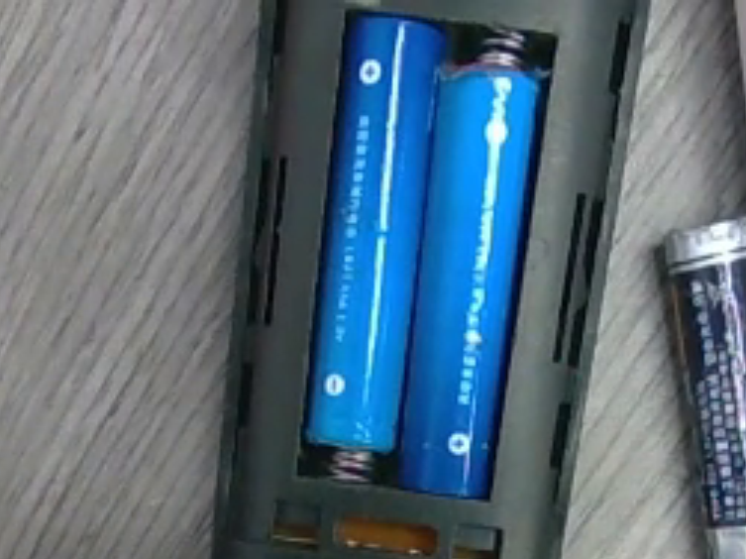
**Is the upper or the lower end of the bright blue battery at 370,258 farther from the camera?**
Upper

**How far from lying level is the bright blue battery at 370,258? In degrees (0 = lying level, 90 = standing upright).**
4 deg

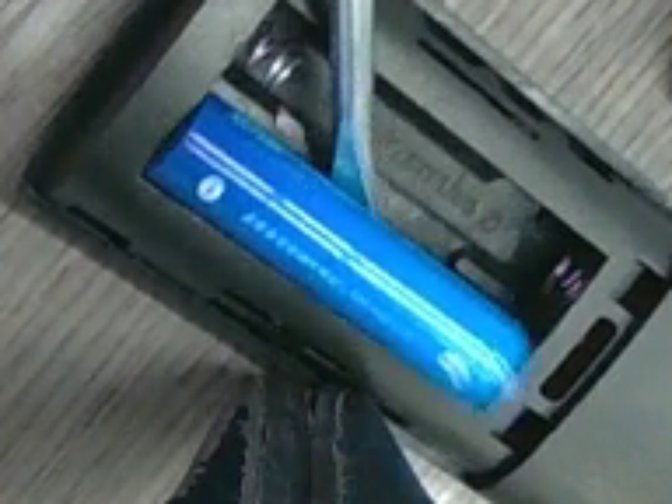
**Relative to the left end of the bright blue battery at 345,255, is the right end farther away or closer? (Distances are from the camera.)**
Farther away

